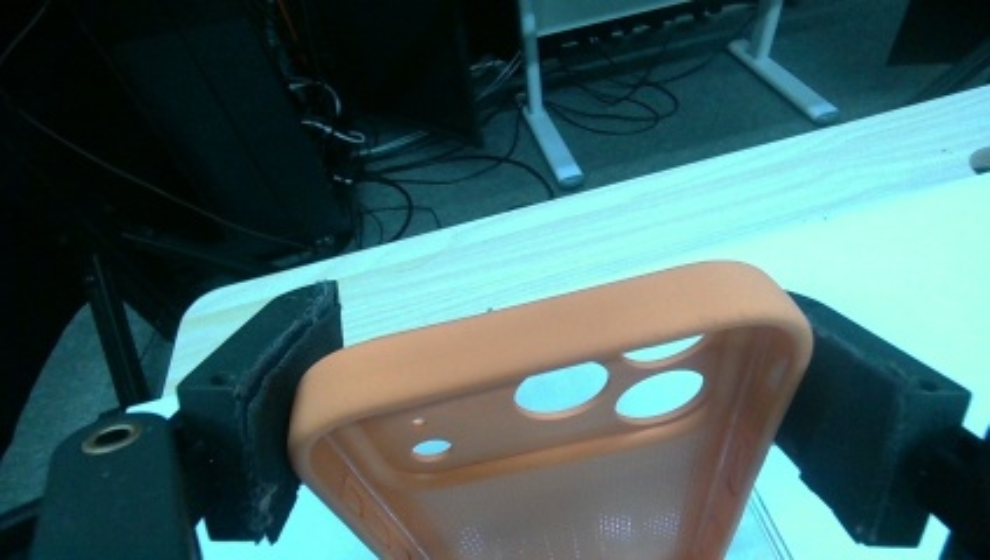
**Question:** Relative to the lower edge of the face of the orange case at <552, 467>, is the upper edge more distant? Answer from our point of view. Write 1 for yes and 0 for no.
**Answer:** 0

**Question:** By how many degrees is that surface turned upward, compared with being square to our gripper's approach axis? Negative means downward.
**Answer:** -22

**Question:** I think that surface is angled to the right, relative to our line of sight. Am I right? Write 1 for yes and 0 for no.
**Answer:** 1

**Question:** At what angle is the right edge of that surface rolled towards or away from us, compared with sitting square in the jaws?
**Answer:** 5 degrees away

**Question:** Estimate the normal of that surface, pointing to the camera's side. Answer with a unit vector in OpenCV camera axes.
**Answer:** (0.09, 0.64, -0.76)

